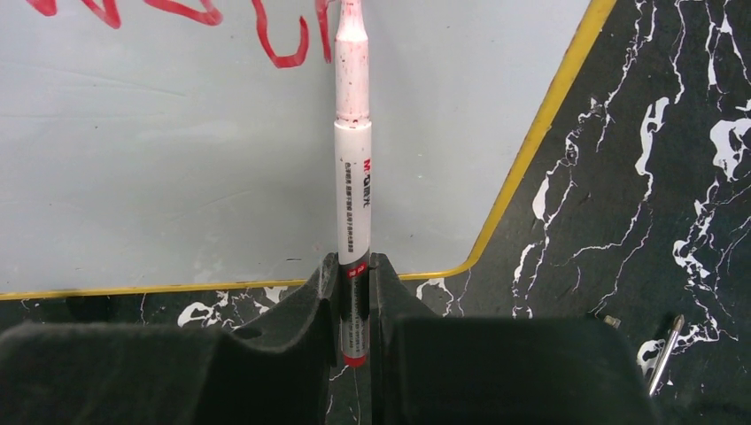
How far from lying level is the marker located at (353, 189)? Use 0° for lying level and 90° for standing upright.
30°
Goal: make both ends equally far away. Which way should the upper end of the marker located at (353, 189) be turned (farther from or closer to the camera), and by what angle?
Turn it farther from the camera by 34°
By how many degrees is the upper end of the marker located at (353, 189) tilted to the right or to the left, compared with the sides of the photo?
0°
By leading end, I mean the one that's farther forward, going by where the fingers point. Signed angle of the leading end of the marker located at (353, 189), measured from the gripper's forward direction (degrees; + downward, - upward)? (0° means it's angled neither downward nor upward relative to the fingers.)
-71
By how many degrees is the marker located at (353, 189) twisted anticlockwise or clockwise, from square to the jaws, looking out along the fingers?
Clockwise by 1°
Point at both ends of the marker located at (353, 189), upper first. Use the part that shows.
(352, 0) and (355, 367)
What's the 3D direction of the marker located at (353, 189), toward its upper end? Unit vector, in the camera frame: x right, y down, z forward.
[0.02, -0.86, -0.51]
